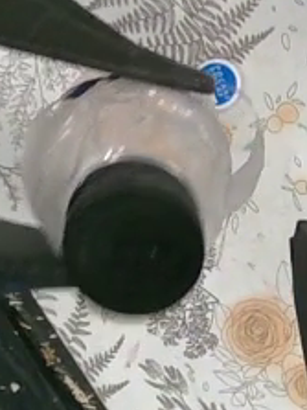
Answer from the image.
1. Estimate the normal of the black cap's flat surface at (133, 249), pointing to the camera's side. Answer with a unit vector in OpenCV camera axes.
x=0.02, y=0.29, z=-0.96
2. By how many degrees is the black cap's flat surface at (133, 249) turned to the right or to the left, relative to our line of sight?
0 degrees.
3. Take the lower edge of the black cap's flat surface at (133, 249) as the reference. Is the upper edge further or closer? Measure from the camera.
Closer.
